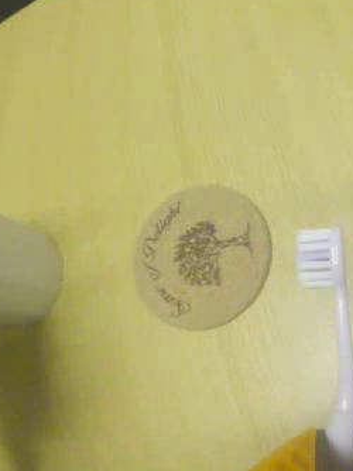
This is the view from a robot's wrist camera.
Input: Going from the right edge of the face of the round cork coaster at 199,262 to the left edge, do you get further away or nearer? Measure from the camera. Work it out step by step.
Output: Normal (right, down, forward): x=-0.50, y=-0.30, z=-0.81
Result: Further away.
